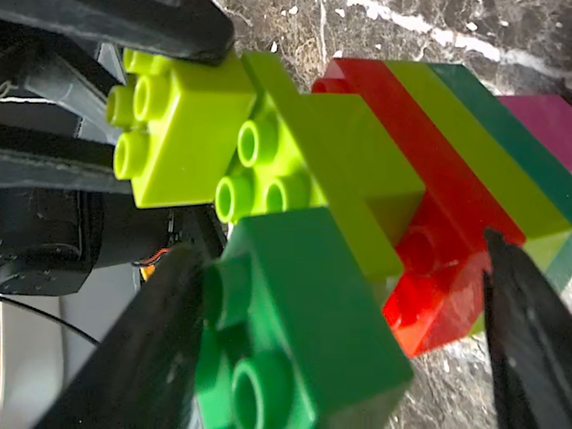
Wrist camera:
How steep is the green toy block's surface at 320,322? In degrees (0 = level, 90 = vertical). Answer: 87°
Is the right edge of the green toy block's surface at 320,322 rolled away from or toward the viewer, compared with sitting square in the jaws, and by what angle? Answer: 20° away from the viewer
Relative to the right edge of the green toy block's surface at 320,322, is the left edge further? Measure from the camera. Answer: no
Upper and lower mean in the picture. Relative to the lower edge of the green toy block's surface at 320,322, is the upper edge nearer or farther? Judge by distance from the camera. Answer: farther
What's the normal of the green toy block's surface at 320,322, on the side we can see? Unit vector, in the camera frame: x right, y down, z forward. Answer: (0.30, -0.67, -0.68)
